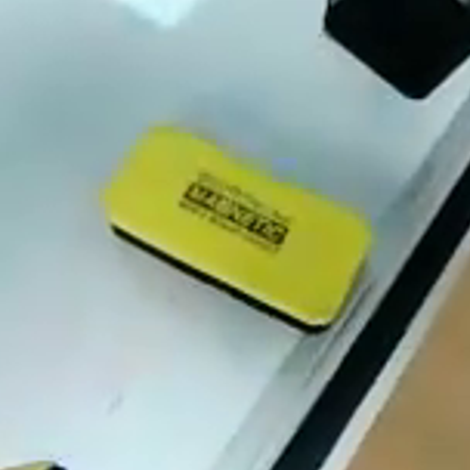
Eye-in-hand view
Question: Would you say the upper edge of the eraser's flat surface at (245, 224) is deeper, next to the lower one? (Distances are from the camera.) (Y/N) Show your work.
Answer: Normal (right, down, forward): (-0.06, -0.35, -0.93)
Result: Y

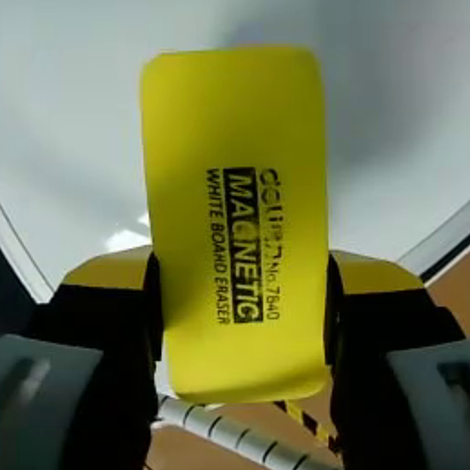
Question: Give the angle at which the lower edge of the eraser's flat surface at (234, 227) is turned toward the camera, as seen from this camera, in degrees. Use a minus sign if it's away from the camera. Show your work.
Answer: Normal (right, down, forward): (0.01, 0.24, -0.97)
Result: -13

